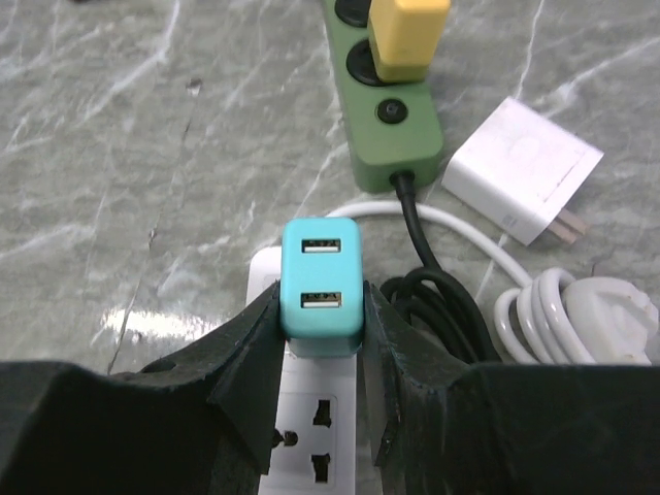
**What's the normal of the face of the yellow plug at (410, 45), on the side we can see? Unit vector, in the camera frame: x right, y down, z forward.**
(0.07, 0.94, -0.35)

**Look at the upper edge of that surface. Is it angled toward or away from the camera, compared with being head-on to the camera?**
Toward the camera

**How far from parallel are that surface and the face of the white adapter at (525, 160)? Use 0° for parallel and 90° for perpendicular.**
89°

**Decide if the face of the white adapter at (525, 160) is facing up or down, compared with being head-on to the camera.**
Up

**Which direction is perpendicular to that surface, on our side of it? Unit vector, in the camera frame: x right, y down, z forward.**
(-0.09, -0.36, -0.93)

